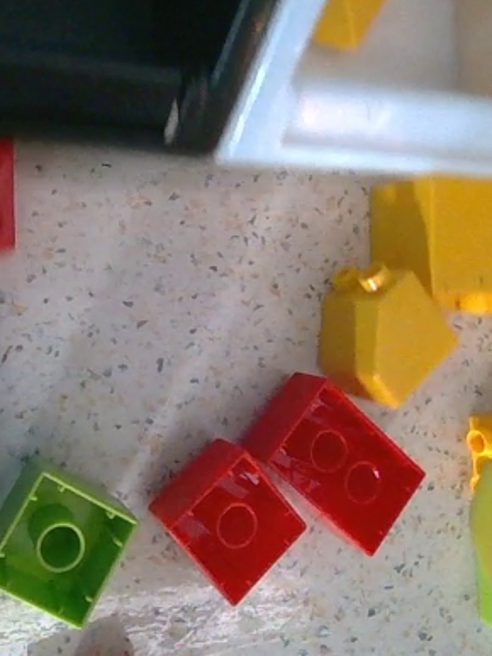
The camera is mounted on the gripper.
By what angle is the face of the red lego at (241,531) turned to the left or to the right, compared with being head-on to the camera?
right by 22 degrees
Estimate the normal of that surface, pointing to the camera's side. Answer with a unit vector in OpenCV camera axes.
x=0.38, y=-0.06, z=-0.92
